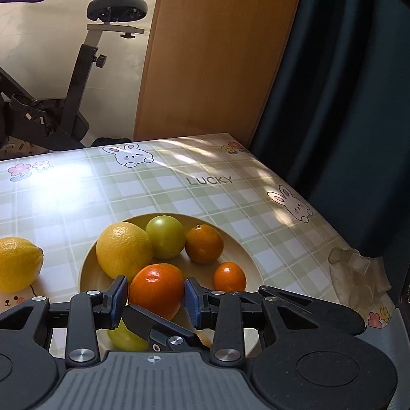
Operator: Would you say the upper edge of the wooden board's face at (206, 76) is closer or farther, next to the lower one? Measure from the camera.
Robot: closer
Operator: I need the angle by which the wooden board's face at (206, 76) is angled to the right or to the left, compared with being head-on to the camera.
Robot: 7 degrees to the right
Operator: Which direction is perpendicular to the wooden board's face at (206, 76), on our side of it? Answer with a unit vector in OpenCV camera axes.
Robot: x=0.09, y=0.67, z=-0.74
